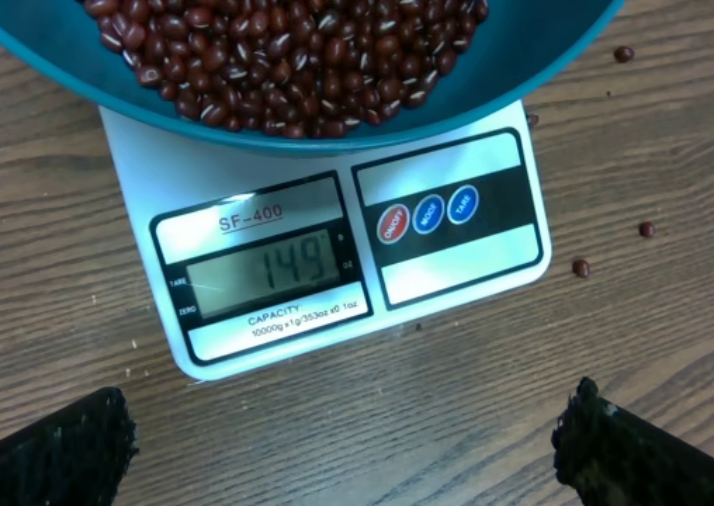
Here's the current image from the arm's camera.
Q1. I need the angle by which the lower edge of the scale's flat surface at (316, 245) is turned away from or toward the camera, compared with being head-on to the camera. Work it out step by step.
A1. Normal (right, down, forward): x=0.17, y=0.08, z=-0.98
Result: 3° away

